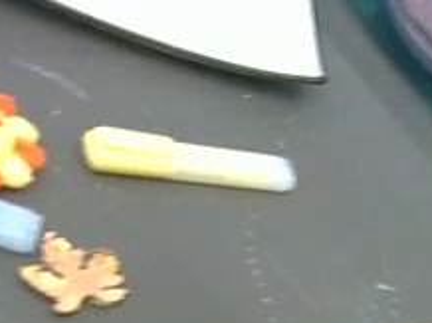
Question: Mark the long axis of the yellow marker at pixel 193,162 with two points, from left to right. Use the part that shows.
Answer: 84,146 and 294,177

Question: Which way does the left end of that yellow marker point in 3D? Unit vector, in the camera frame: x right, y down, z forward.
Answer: [-0.93, -0.09, -0.36]

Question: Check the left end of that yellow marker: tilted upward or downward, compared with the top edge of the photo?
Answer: Up.

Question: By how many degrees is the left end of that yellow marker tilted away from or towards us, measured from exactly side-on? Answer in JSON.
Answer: {"direction": "towards", "degrees": 20}

